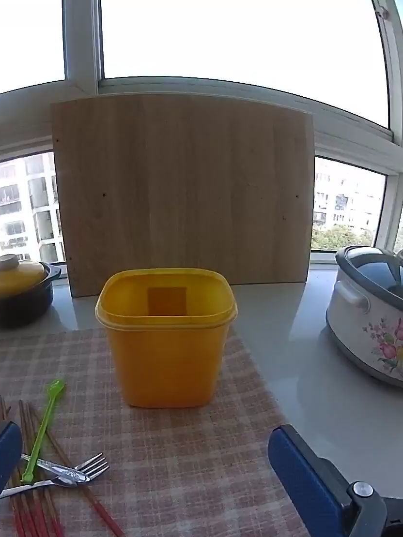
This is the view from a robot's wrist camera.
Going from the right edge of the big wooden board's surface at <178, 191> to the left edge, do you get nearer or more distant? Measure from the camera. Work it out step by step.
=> Normal (right, down, forward): (0.26, 0.28, -0.92)
Result: nearer
